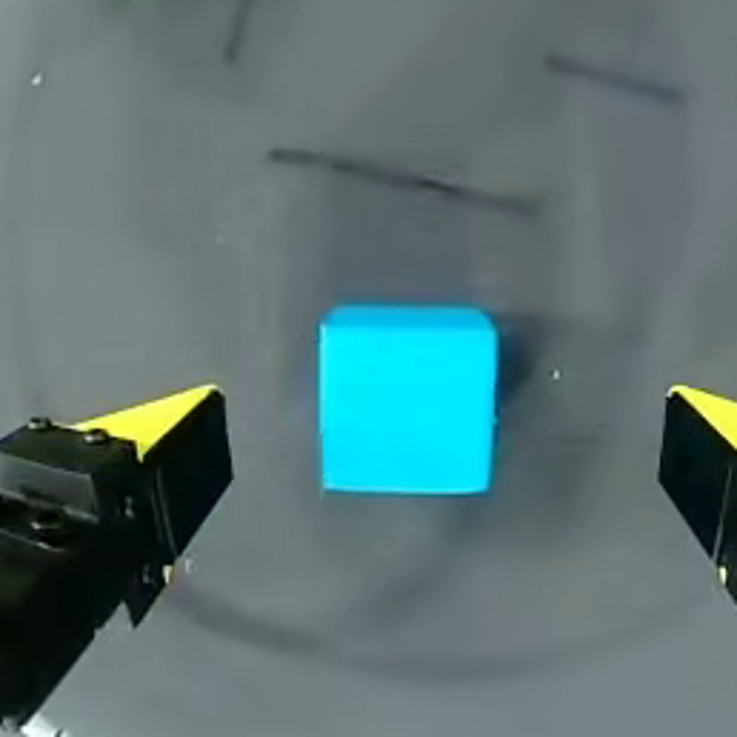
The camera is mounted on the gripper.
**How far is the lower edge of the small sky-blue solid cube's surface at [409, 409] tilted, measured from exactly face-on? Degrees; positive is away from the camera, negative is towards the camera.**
19

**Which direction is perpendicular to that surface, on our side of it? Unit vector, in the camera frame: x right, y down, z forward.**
[-0.10, 0.26, -0.96]

